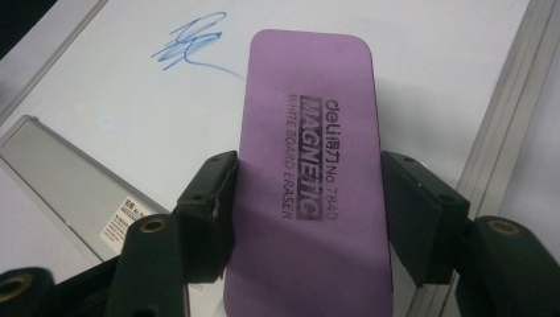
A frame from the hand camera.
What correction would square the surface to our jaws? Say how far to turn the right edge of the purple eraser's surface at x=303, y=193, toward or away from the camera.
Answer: turn it away from the camera by 2°
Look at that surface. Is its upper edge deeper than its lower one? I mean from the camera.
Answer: yes
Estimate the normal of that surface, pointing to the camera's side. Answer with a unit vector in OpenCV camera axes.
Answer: x=-0.02, y=-0.31, z=-0.95
